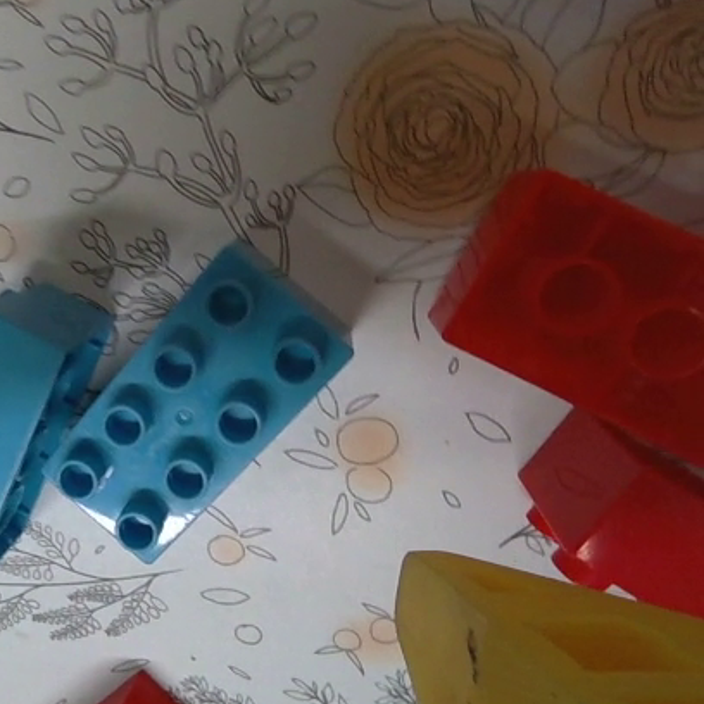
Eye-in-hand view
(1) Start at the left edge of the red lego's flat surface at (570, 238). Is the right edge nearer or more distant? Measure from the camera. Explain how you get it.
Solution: Normal (right, down, forward): x=0.07, y=0.32, z=-0.94
Result: more distant
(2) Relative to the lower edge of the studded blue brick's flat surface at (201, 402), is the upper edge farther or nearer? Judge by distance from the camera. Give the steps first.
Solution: Normal (right, down, forward): x=0.05, y=0.24, z=-0.97
Result: nearer
